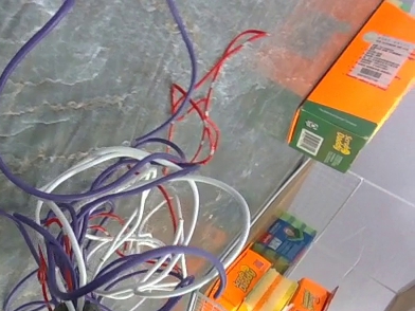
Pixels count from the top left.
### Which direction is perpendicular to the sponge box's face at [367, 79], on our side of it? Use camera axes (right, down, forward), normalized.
(-0.06, -0.49, -0.87)

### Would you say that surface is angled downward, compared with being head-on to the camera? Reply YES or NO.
NO

